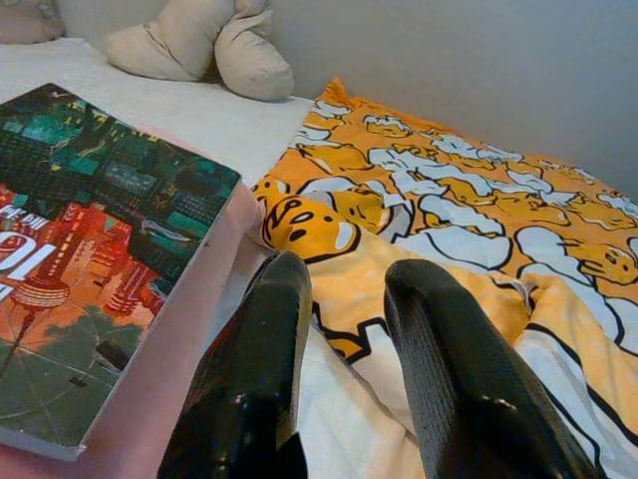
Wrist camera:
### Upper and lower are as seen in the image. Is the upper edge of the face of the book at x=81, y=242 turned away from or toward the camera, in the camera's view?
away

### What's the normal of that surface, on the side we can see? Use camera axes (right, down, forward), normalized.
x=0.43, y=-0.70, z=-0.56

